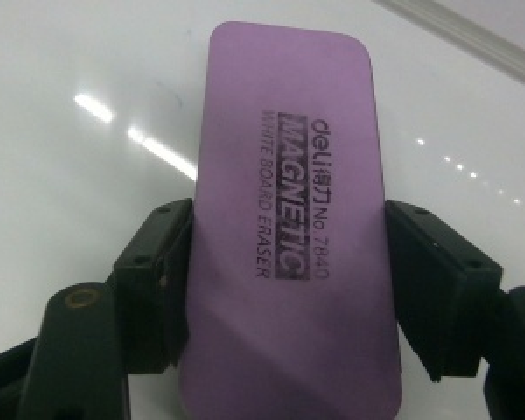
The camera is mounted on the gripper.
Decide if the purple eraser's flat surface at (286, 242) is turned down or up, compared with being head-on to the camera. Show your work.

Normal (right, down, forward): [0.10, -0.28, -0.96]
Result: up

